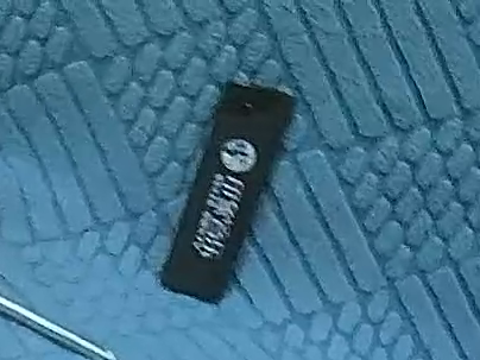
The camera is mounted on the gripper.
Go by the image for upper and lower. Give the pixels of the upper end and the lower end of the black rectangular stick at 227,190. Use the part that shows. 266,85 and 190,297
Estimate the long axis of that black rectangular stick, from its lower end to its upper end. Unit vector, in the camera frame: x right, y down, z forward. (0.32, -0.94, -0.08)
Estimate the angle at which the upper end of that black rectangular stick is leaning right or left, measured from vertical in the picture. right by 20°
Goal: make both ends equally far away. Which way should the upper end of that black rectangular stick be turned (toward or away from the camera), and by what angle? turn it away from the camera by 6°
